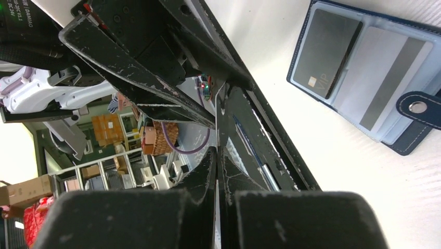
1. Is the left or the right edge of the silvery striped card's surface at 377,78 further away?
left
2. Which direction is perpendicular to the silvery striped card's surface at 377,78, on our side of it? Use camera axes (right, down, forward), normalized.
(-0.90, 0.18, -0.40)
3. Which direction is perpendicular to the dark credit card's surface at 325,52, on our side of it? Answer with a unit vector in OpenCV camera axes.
(-0.83, 0.28, -0.48)
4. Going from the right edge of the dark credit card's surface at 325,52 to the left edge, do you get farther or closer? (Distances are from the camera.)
farther
